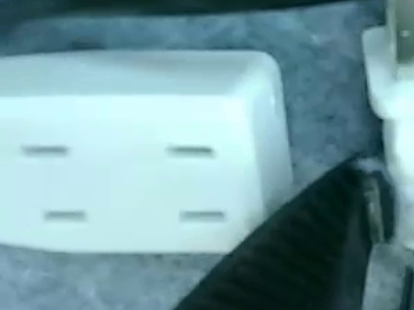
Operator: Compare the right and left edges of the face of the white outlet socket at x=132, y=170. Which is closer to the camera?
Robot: Right
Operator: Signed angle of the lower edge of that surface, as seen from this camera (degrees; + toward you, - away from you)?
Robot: -38
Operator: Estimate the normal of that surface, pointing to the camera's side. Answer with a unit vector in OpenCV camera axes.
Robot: [-0.29, 0.56, -0.77]
